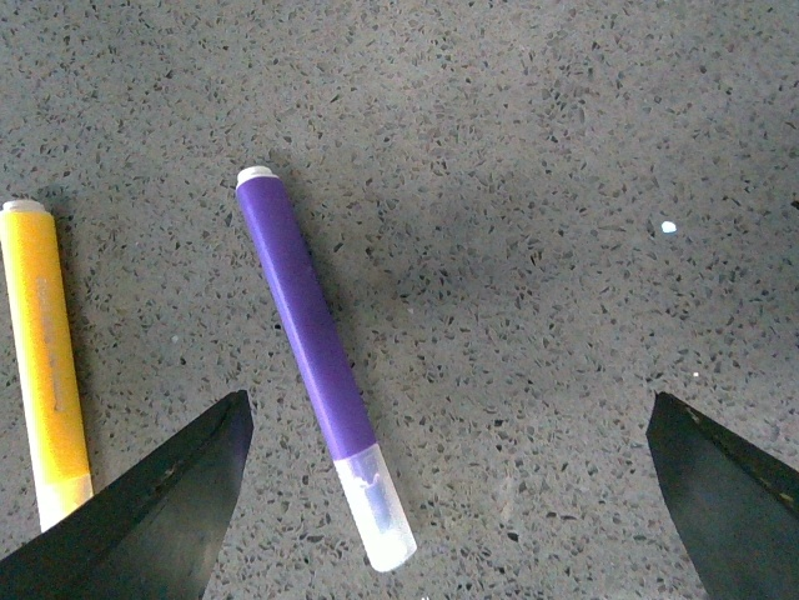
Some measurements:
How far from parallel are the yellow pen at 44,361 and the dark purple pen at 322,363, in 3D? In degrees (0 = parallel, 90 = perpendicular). 9°
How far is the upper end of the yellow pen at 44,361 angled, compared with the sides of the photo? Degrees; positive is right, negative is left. -8
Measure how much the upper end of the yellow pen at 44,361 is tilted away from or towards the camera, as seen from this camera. away by 7°
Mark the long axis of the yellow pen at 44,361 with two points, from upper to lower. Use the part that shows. 22,200 and 67,523
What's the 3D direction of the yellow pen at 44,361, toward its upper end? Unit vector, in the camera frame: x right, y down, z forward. [-0.21, -0.97, 0.12]
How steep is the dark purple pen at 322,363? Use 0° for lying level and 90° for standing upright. 2°
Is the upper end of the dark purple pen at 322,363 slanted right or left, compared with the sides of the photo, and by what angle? left by 21°
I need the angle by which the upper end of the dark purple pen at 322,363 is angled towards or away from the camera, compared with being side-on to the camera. away by 3°
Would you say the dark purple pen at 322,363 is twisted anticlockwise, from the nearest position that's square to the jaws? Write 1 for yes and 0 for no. 1
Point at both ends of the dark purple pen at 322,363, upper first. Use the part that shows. 249,168 and 399,566
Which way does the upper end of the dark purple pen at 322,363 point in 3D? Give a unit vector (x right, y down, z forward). [-0.37, -0.92, 0.10]
